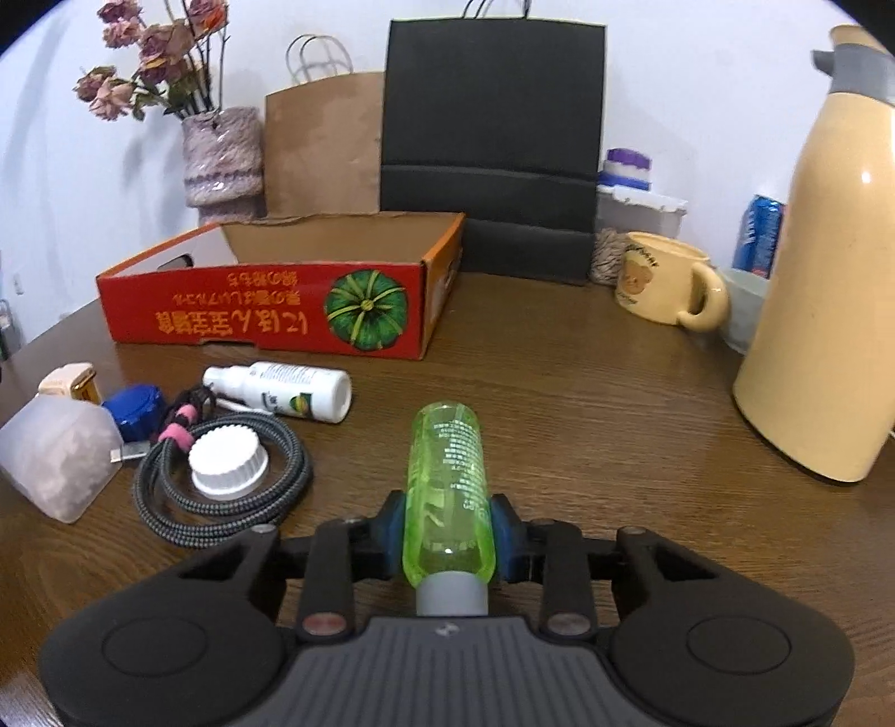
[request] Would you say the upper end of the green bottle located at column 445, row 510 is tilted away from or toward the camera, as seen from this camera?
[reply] Away
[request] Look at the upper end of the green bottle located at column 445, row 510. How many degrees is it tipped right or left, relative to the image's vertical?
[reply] Left by 3°
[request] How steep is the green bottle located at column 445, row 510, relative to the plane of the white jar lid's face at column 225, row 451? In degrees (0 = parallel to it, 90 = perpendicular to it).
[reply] 4°
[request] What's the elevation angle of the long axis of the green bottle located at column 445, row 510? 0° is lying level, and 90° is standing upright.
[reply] 2°
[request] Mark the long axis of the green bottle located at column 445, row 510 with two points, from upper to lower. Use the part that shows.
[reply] column 440, row 402 and column 451, row 616
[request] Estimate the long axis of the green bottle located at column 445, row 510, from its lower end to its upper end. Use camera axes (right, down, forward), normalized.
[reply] (-0.04, -0.46, 0.89)
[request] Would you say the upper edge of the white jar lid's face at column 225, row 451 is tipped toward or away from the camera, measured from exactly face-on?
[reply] Away
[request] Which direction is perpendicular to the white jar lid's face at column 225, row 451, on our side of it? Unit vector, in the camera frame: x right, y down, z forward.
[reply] (0.04, -0.85, -0.53)
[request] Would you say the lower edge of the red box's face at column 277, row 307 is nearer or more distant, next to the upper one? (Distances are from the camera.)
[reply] More distant
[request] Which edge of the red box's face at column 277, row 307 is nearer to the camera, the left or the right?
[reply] Right
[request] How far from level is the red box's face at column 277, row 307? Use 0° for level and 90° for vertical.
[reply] 87°
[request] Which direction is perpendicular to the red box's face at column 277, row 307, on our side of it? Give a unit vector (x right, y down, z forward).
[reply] (-0.13, 0.53, -0.84)
